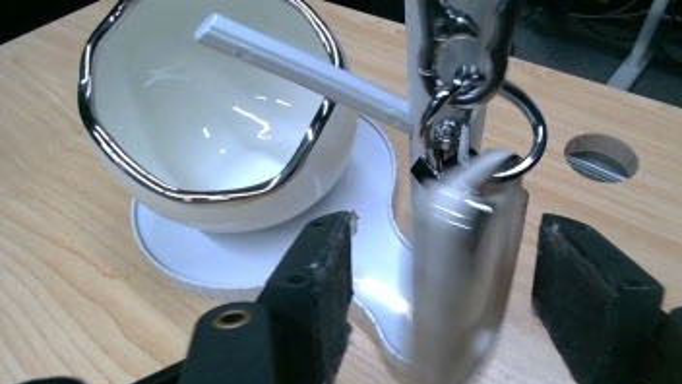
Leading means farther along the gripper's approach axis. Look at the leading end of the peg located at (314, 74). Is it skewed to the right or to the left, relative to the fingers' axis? Right
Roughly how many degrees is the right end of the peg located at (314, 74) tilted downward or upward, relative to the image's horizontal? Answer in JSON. {"direction": "down", "degrees": 24}
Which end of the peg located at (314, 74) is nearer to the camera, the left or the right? The left end
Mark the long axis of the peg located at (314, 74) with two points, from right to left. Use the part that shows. (413, 118) and (197, 22)
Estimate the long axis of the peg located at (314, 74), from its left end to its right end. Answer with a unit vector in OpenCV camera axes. [0.90, 0.28, 0.32]
